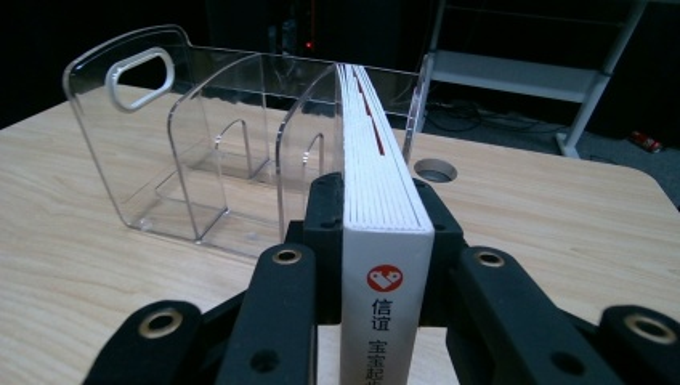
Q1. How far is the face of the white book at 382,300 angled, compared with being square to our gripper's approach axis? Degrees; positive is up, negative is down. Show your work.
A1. Normal (right, down, forward): (0.00, 0.42, -0.91)
Fingers: (-0.01, -0.31, 0.95)
Result: -7

